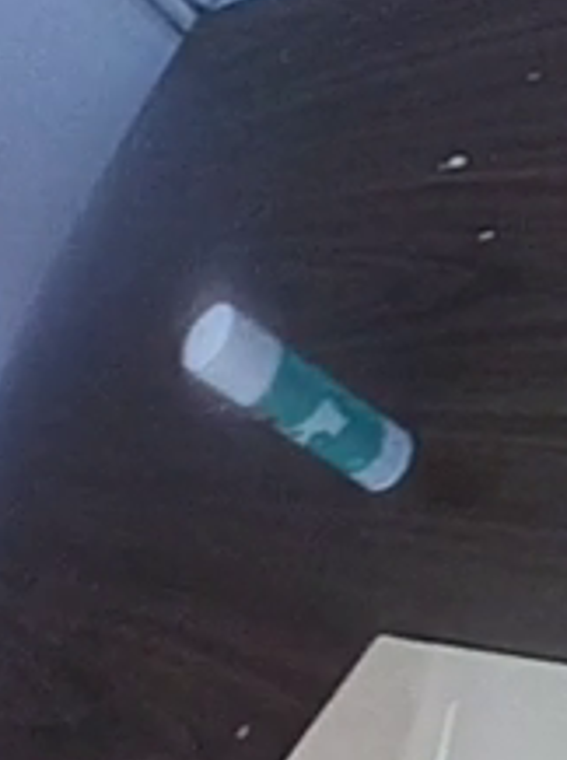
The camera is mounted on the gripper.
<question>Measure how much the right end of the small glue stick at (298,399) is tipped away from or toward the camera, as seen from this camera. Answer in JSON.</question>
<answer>{"direction": "away", "degrees": 33}</answer>
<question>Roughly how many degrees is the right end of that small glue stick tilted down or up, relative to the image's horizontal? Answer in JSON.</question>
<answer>{"direction": "down", "degrees": 34}</answer>
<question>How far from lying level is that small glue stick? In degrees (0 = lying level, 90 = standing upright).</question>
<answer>89 deg.</answer>
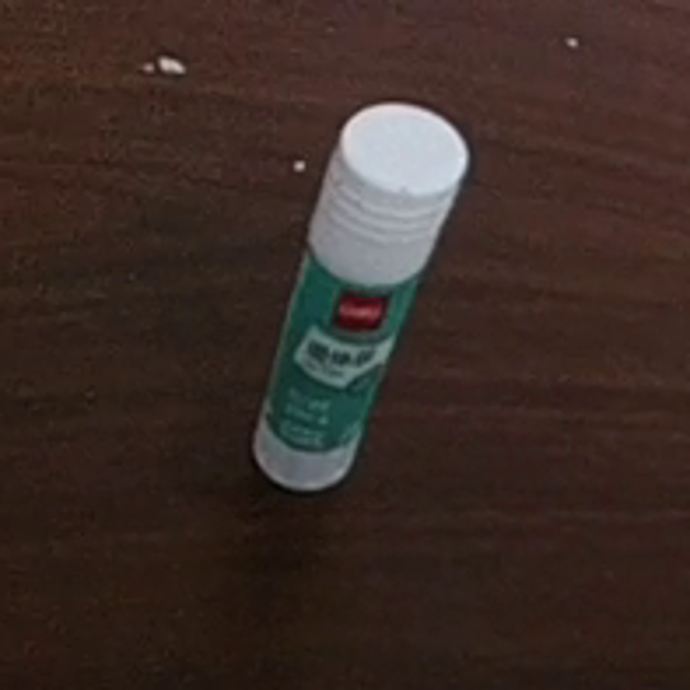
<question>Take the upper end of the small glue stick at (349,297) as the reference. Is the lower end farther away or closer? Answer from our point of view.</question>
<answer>Farther away.</answer>
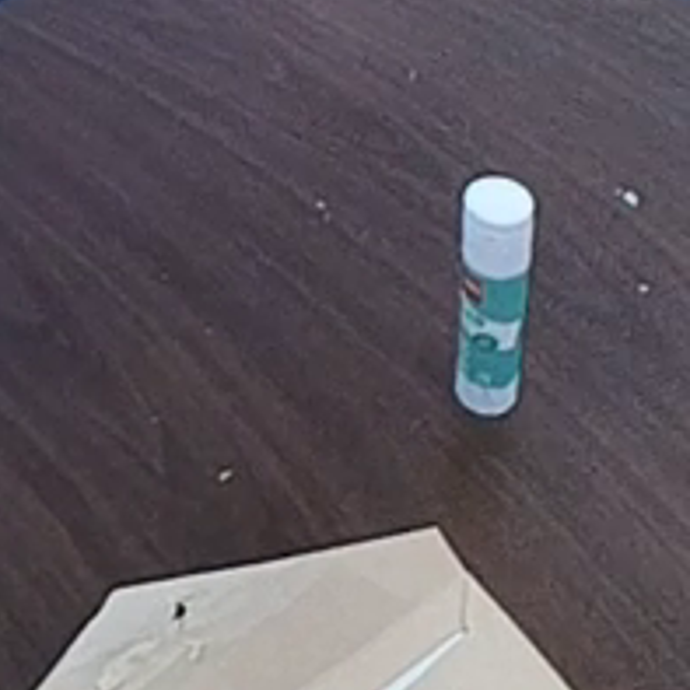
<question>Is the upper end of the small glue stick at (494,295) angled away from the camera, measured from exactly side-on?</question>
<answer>No.</answer>
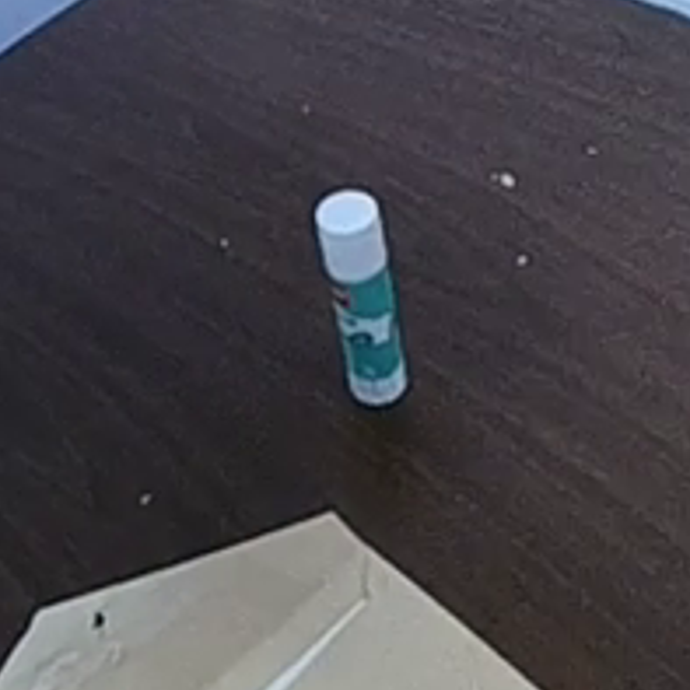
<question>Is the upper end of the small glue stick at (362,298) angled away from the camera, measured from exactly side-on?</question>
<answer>No.</answer>
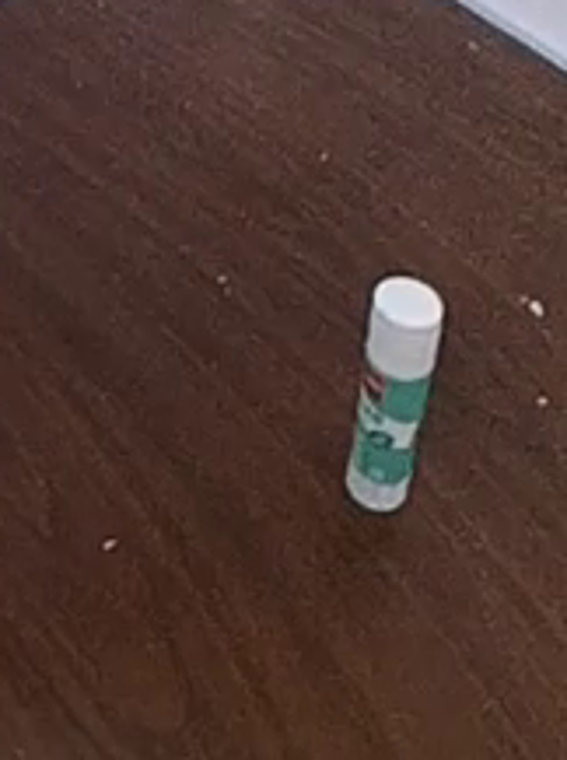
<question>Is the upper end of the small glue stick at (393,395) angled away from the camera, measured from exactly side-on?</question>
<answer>No.</answer>
